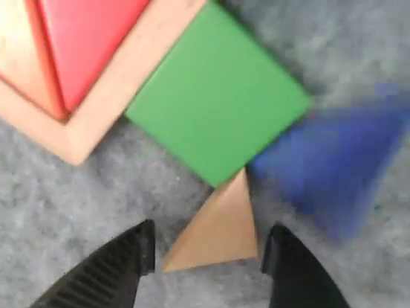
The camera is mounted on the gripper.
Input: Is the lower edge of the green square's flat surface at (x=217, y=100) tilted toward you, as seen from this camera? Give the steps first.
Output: Normal (right, down, forward): [0.02, 0.44, -0.90]
Result: No.
